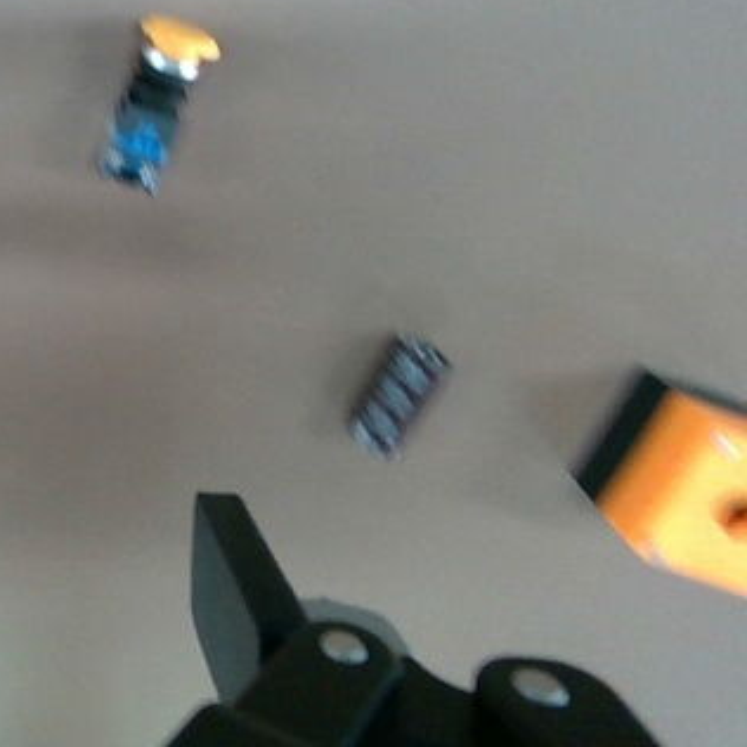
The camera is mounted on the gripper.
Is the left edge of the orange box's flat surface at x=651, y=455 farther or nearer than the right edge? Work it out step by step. Normal (right, down, forward): [-0.84, -0.35, -0.42]
Result: farther
